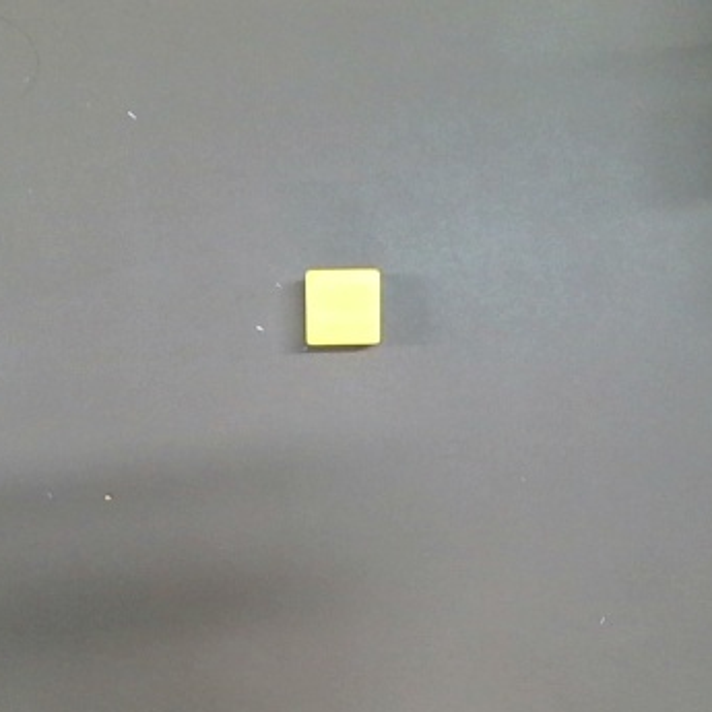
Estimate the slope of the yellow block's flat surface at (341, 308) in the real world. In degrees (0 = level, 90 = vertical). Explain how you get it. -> Normal (right, down, forward): (-0.03, 0.04, -1.00)
Up: (0.02, 0.02, -1.00)
Result: 3 degrees
